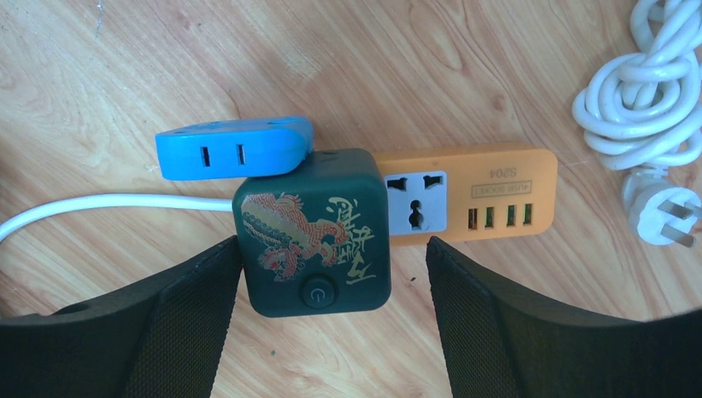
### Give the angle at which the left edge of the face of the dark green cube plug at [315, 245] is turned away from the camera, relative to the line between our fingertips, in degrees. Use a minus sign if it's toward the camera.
-2

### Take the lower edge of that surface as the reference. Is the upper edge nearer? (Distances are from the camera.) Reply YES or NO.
YES

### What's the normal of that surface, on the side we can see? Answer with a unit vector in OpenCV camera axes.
(0.04, 0.31, -0.95)

